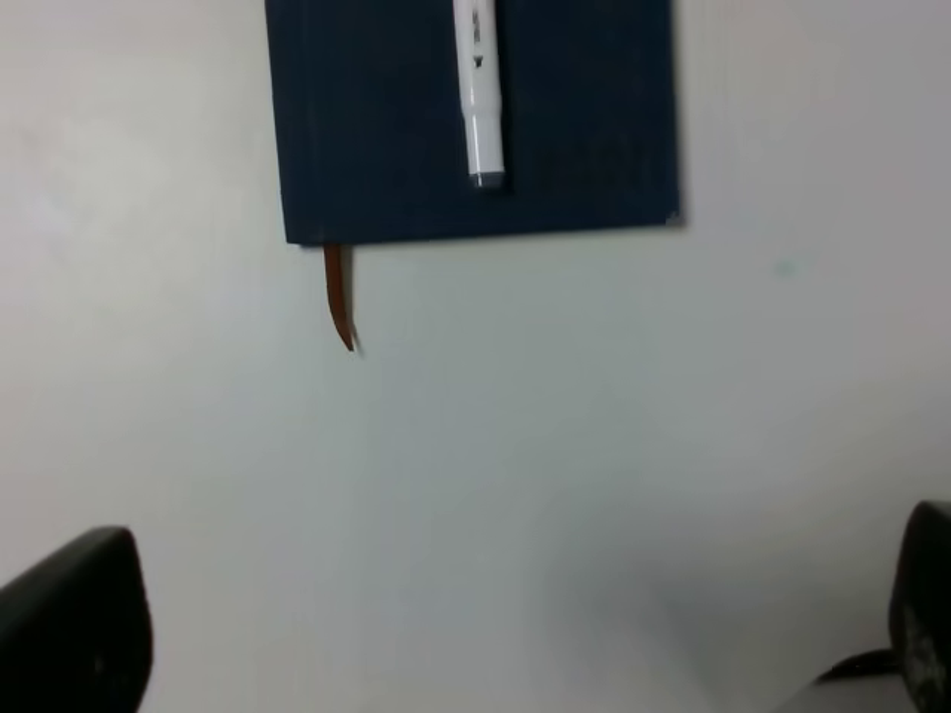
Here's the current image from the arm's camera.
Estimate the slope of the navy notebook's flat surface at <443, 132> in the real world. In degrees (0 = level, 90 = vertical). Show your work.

Normal (right, down, forward): (0.01, 0.05, -1.00)
Up: (0.02, 0.03, -1.00)
Result: 1°

